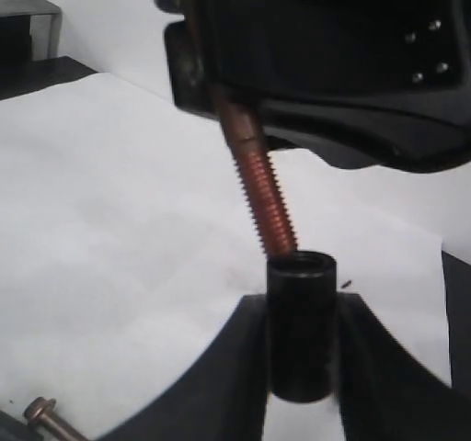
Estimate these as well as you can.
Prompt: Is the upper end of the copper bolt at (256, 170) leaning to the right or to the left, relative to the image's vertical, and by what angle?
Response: 19° left

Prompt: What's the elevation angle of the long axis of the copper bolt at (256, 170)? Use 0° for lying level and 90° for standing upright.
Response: 39°

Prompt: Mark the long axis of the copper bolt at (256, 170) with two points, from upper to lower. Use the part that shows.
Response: (225, 81) and (285, 255)

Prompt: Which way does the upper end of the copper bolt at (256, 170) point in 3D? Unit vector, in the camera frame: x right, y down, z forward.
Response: x=-0.32, y=-0.95, z=-0.02

